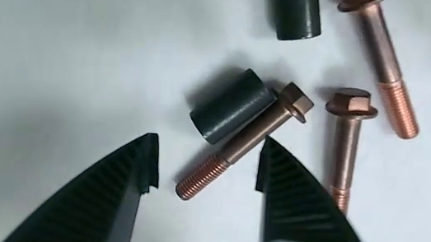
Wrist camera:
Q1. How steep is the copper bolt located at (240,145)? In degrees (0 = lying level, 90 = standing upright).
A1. 1°.

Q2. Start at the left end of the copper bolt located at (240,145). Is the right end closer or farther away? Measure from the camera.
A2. Closer.

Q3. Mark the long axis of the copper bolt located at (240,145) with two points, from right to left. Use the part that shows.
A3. (303,92) and (179,196)

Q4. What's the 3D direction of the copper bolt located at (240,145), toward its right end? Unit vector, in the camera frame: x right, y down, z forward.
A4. x=0.74, y=-0.65, z=-0.15

